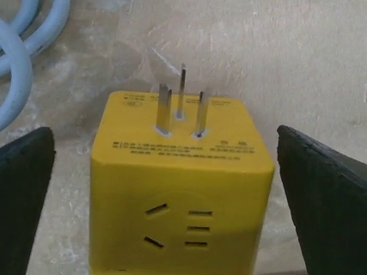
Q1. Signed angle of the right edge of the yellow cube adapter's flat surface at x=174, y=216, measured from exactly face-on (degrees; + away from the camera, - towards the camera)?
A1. 2

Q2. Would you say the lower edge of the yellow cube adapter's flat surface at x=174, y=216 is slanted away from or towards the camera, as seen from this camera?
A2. Away

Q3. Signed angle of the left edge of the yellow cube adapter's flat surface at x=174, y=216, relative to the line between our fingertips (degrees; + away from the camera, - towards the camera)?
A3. -1

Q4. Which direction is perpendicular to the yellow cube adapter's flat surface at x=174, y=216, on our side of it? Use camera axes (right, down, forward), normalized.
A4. x=0.05, y=0.41, z=-0.91

